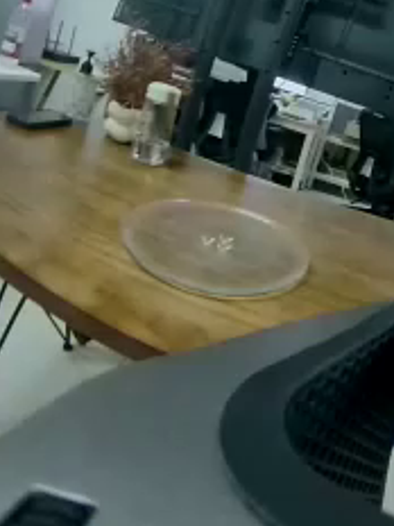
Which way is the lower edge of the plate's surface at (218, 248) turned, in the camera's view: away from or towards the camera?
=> towards
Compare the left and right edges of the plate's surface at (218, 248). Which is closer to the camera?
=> left
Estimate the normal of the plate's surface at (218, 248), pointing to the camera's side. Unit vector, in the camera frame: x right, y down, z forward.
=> [0.14, -0.84, -0.52]
